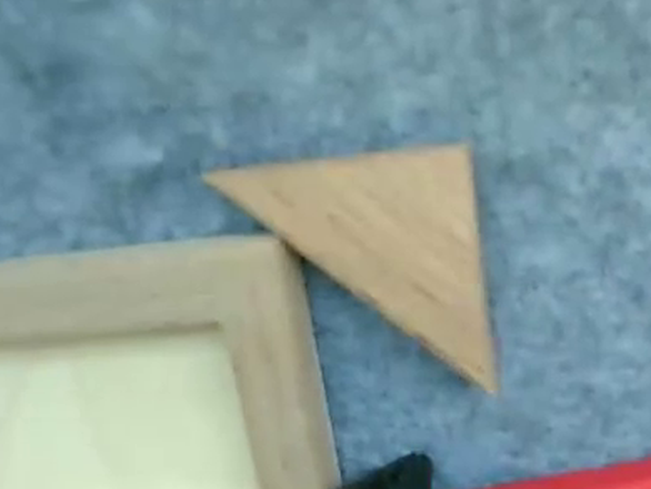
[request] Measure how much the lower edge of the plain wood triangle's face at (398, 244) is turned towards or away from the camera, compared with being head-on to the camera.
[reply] 11° away from the camera
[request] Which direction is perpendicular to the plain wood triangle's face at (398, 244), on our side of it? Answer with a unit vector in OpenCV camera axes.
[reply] (-0.21, 0.18, -0.96)
